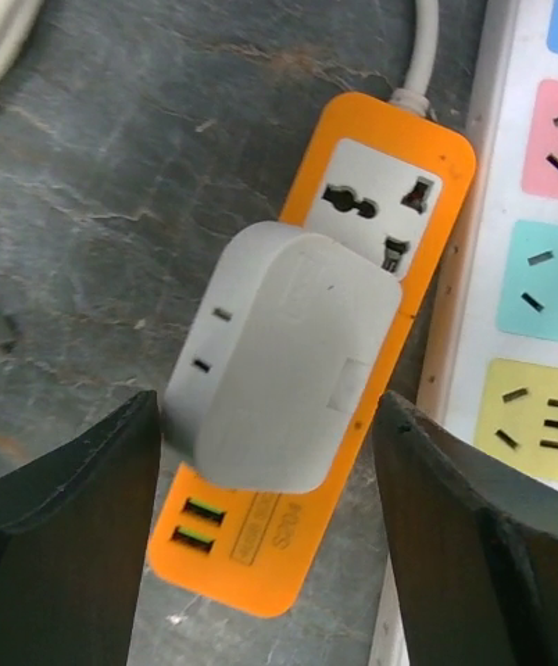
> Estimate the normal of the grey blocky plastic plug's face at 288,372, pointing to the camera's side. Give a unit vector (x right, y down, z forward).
x=0.57, y=0.27, z=-0.78
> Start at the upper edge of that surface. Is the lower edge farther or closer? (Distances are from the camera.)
Farther
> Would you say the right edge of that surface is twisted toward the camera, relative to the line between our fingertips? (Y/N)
N
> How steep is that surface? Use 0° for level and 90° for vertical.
38°
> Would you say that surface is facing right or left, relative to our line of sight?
Right
